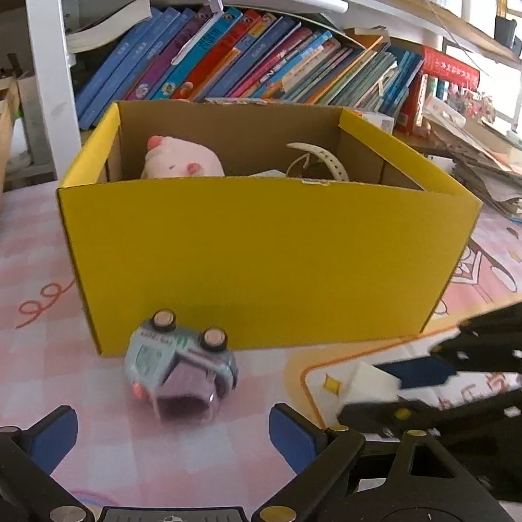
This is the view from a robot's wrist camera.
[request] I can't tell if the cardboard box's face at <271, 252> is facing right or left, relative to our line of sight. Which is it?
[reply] right
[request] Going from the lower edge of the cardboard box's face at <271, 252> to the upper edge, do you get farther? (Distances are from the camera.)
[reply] no
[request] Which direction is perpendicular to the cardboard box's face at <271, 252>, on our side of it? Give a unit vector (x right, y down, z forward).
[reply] [0.21, 0.60, -0.77]
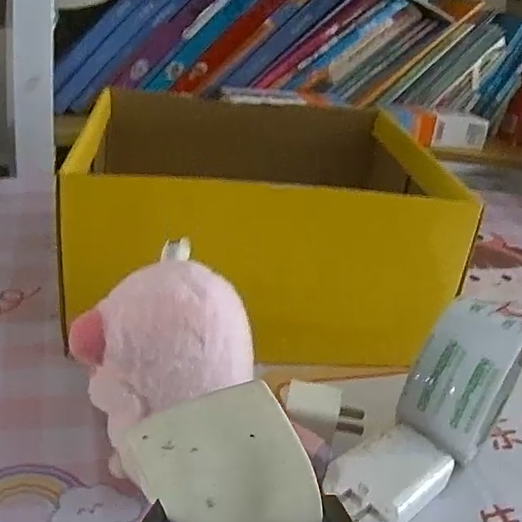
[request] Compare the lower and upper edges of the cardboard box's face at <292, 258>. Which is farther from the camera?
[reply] the lower edge
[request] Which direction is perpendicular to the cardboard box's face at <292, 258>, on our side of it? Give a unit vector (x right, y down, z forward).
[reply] [0.11, 0.48, -0.87]
